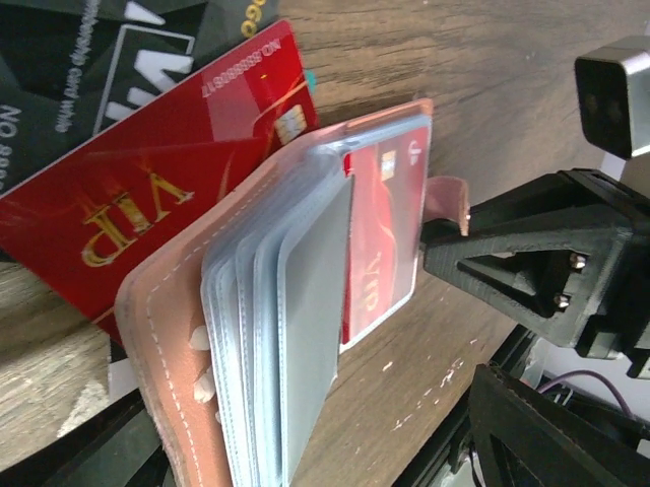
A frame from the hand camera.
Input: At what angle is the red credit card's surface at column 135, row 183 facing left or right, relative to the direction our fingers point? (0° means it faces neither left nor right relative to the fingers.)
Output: right by 44 degrees
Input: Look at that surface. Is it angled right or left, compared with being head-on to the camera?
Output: right
